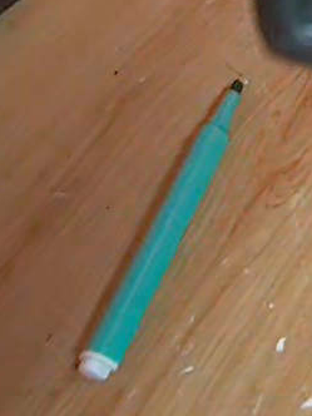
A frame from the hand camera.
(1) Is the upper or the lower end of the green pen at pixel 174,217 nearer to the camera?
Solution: Lower
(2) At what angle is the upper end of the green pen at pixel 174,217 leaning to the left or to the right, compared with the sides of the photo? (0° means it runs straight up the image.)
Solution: 27 deg right
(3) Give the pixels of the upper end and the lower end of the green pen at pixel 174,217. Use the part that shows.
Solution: 242,81 and 92,380
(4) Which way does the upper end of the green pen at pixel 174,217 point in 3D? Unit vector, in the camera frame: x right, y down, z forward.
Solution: (0.42, -0.86, 0.29)
